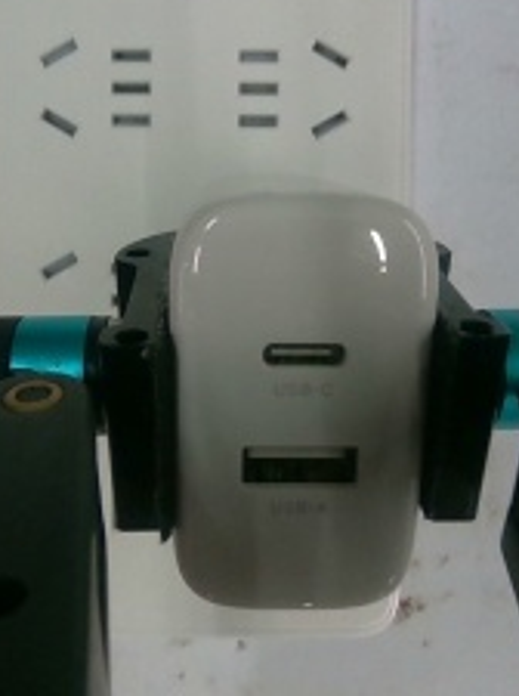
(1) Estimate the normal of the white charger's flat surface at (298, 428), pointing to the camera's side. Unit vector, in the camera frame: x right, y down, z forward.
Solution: (0.03, 0.20, -0.98)
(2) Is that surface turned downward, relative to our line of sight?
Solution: yes
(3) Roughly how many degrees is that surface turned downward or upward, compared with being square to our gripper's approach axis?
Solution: 8 deg up
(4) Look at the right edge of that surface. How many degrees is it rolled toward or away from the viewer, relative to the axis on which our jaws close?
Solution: 2 deg toward
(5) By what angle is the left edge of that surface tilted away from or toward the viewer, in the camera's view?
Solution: 5 deg toward
